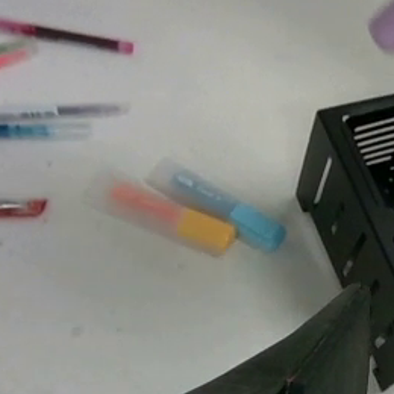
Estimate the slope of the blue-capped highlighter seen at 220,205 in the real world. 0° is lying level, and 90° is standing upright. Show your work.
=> Ends: right 281,242; left 155,166
Axis, left to right (right, down, forward): [0.78, 0.50, -0.37]
Up: [-0.01, -0.45, -0.89]
Result: 5°.
